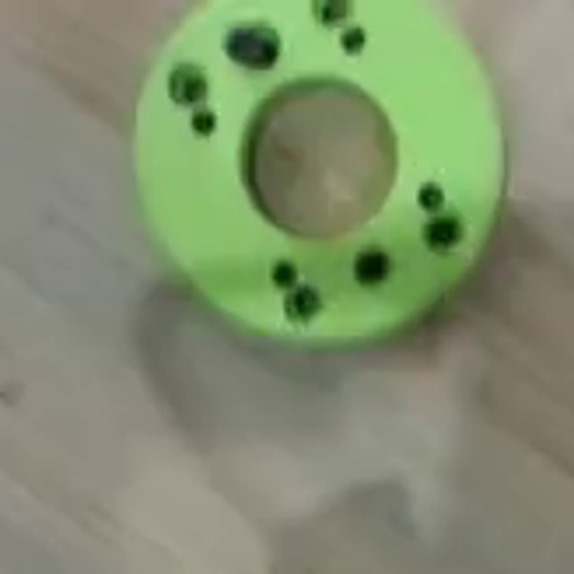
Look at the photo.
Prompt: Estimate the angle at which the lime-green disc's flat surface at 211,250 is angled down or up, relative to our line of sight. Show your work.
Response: Normal (right, down, forward): (-0.10, 0.05, -0.99)
Result: Down by 1 deg.

